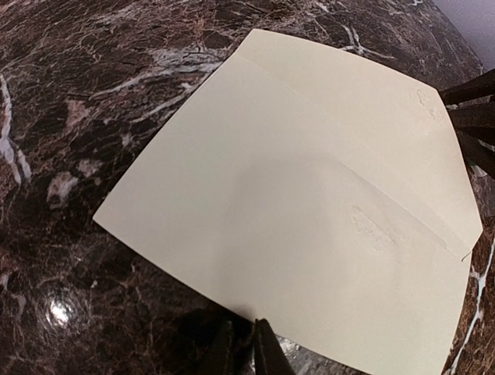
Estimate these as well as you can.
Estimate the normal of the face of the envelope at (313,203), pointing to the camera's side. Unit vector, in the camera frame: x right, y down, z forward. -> x=0.26, y=-0.29, z=-0.92
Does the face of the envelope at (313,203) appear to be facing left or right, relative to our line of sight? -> Right.
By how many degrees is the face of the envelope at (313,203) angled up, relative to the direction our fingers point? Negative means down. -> 41
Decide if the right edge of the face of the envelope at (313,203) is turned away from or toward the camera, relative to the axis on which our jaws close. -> Away.
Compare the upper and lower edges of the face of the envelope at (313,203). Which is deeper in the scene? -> Upper.
